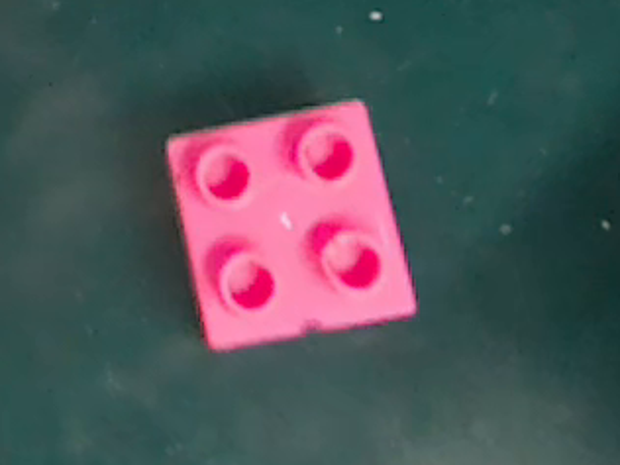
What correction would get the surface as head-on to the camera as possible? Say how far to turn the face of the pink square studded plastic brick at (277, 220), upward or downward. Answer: Turn it 4 degrees downward.
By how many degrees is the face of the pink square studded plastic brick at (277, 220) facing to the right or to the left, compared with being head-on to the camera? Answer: 6 degrees to the right.
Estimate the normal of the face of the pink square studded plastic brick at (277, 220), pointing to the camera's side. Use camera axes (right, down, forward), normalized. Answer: x=0.12, y=-0.07, z=-0.99
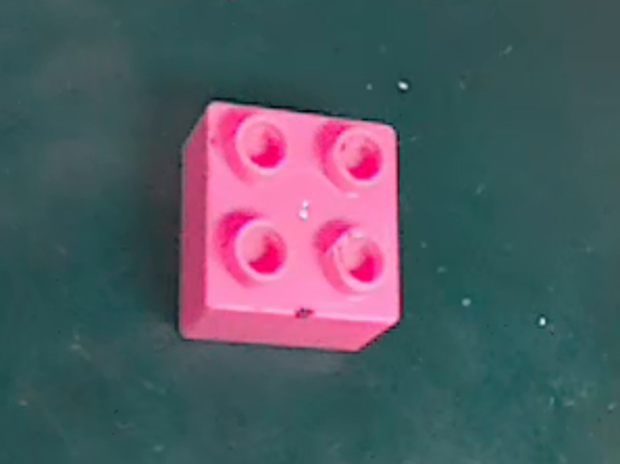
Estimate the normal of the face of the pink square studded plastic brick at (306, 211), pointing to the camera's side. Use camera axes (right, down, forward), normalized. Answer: x=0.25, y=-0.26, z=-0.93
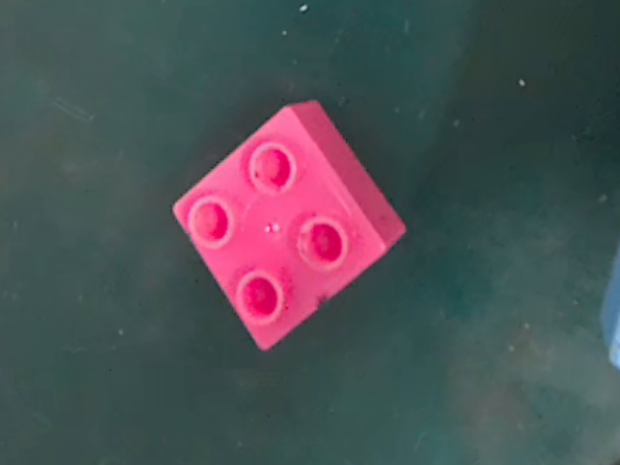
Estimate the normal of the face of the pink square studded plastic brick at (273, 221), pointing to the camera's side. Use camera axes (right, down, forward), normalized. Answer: x=-0.26, y=0.17, z=-0.95
